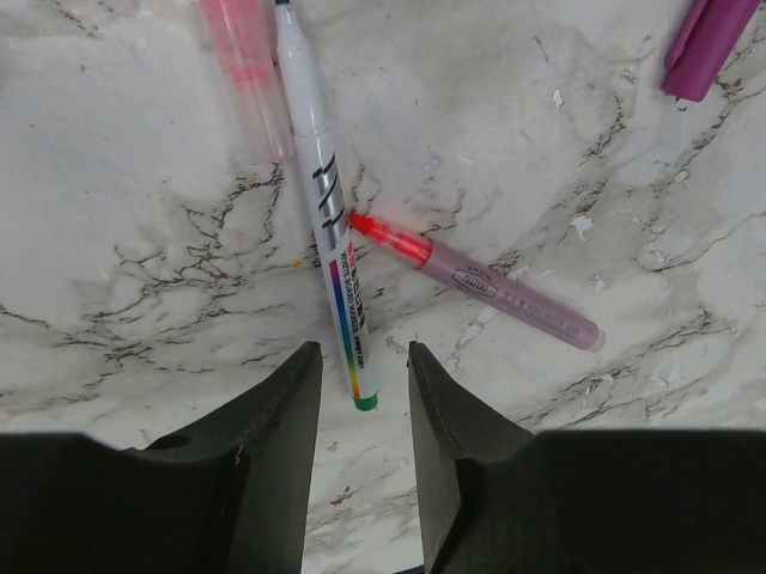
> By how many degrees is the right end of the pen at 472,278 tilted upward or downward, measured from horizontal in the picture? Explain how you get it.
Ends: right 603,345; left 351,217
Result: down by 27 degrees
